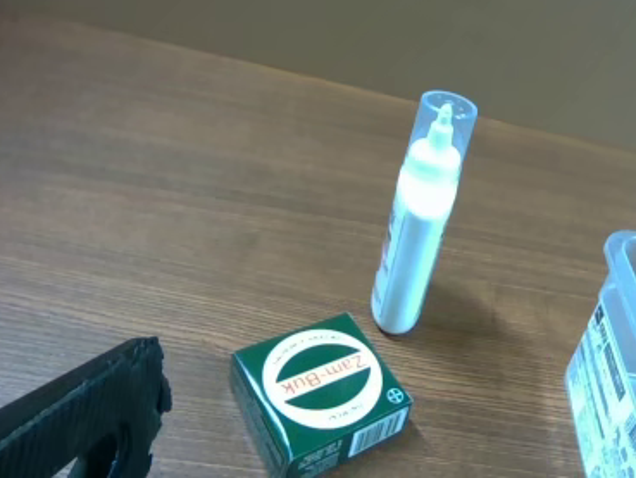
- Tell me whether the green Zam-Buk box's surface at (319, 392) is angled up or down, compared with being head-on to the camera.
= up
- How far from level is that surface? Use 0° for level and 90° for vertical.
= 1 degree
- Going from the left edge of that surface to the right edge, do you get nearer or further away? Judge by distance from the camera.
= further away
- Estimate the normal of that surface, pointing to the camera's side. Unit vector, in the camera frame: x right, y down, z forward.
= x=0.14, y=-0.76, z=-0.64
